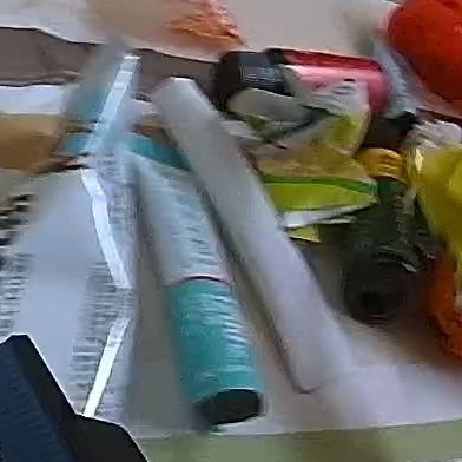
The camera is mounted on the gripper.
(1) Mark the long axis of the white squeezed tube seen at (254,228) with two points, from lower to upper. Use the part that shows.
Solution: (330,380) and (163,82)
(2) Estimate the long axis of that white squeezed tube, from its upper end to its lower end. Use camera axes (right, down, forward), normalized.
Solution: (0.49, 0.82, -0.30)
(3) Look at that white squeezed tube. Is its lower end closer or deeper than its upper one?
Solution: closer
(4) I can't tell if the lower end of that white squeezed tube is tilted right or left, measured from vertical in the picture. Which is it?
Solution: right
